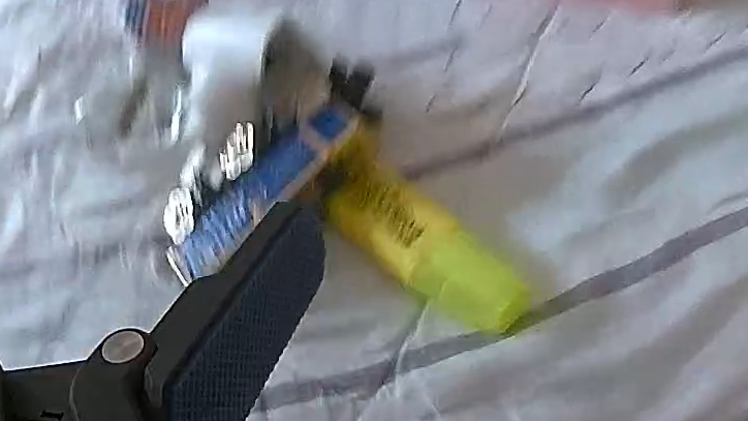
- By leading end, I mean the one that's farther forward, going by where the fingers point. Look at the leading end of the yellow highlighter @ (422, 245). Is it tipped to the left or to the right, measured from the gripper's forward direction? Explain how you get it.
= Ends: left (329, 163); right (518, 322)
Axis, right to left (right, down, forward): x=-0.64, y=-0.57, z=0.52
Fingers: x=0.30, y=-0.51, z=0.81
Result: Left.
